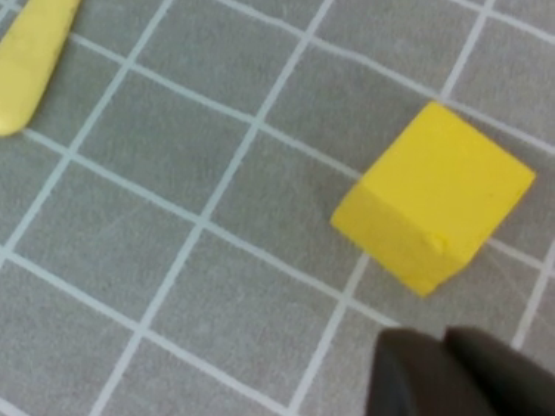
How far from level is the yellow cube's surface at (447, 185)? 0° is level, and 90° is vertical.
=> 1°
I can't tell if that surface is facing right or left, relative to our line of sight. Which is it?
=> right
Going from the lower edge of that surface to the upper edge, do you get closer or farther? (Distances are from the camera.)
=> farther
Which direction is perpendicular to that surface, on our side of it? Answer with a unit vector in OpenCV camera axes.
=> (0.18, -0.34, -0.92)
